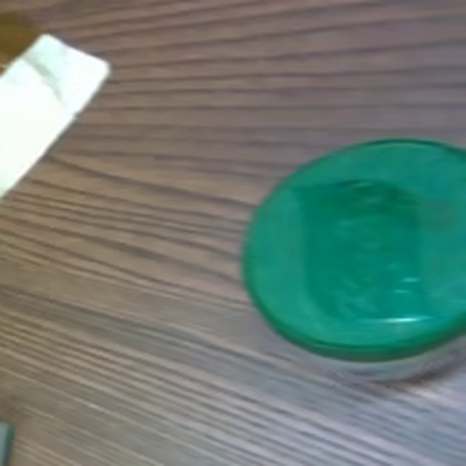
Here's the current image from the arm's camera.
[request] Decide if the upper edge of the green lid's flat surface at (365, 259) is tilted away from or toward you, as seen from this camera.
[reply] away
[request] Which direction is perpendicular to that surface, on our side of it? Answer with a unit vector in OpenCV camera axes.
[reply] (-0.19, -0.26, -0.95)
